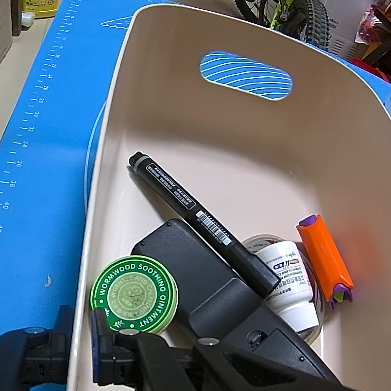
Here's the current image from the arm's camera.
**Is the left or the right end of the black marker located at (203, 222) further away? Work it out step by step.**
Ends: right (271, 292); left (132, 155)
Axis, left to right (right, down, forward): (0.67, 0.61, -0.41)
Result: The left end

